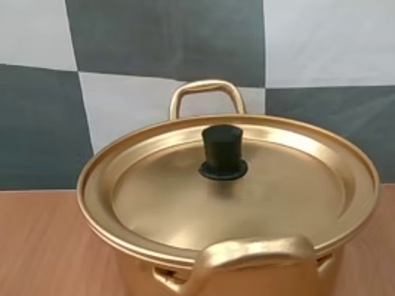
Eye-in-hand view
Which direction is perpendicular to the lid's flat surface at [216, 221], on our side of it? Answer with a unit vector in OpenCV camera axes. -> [-0.04, -0.90, -0.44]
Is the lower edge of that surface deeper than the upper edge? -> No
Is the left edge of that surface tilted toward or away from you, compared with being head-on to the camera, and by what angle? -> Away from me by 2°
